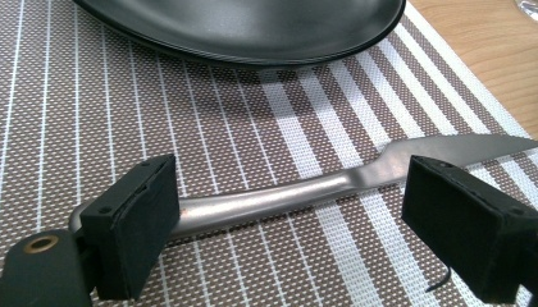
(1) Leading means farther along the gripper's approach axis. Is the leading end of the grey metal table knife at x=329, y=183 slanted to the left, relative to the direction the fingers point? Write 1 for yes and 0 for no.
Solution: 0
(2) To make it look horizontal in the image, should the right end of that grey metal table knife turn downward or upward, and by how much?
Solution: turn it 16° down
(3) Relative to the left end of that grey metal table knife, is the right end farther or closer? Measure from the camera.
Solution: farther
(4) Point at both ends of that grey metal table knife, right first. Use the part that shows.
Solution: x=530, y=126 and x=170, y=227
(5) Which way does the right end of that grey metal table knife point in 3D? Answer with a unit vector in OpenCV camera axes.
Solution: [0.93, -0.21, 0.32]
